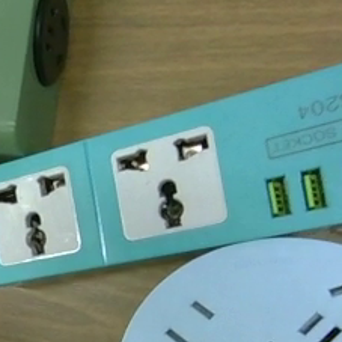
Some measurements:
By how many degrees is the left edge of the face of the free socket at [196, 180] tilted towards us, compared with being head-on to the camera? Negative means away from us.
-5
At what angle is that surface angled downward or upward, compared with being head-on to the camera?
7 degrees up
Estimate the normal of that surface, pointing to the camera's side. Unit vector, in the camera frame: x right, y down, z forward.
x=-0.13, y=-0.14, z=-0.98
